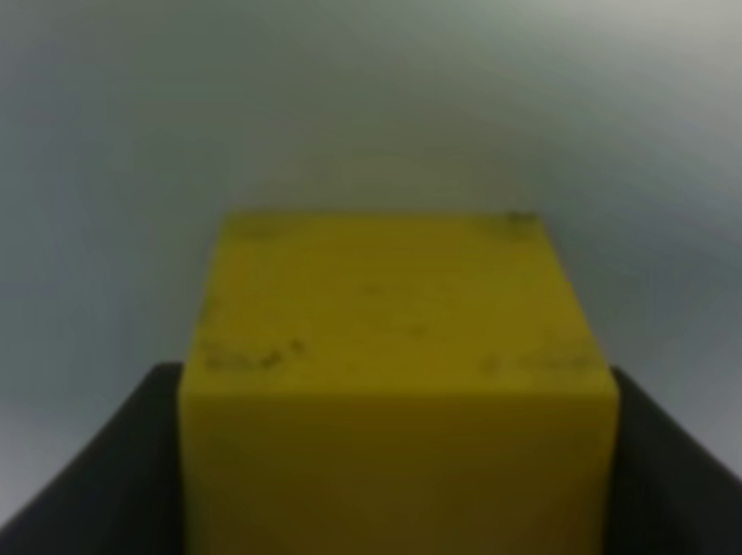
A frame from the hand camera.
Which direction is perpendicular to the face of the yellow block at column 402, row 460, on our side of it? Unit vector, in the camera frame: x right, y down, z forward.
x=0.07, y=0.41, z=-0.91

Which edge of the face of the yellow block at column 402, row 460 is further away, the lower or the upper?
The lower edge.

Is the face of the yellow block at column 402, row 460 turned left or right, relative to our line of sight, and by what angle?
7 deg right.

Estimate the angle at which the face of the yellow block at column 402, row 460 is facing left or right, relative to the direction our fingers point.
3 deg right.

